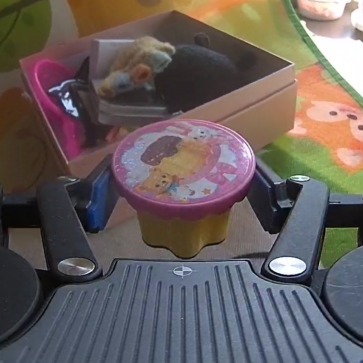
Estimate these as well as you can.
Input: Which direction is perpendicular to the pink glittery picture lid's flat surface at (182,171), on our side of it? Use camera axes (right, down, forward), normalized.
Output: [-0.05, -0.64, -0.76]
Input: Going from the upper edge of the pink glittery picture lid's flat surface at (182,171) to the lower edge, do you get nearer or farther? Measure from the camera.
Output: nearer
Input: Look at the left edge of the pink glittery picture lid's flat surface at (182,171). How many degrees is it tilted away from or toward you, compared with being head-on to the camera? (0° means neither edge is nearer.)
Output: 4 degrees away
